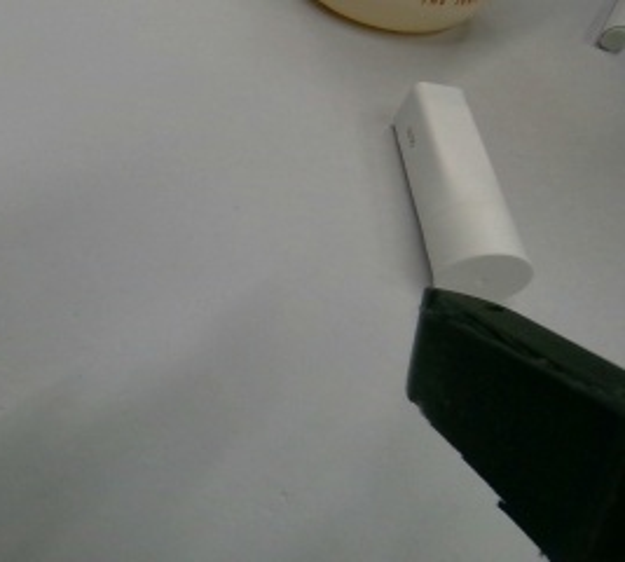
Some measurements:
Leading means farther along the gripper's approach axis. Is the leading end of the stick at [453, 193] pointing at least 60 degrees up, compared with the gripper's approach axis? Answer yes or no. no
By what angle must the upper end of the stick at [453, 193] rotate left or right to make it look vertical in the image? turn it 17 degrees right
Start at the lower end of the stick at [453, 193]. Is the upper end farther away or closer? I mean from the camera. farther away
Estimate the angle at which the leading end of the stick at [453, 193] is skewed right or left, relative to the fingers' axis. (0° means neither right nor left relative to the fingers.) 11 degrees right
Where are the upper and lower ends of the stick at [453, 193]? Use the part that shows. [419, 82] and [486, 304]
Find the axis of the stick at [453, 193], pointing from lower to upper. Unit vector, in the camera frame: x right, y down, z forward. [-0.05, -0.80, 0.59]
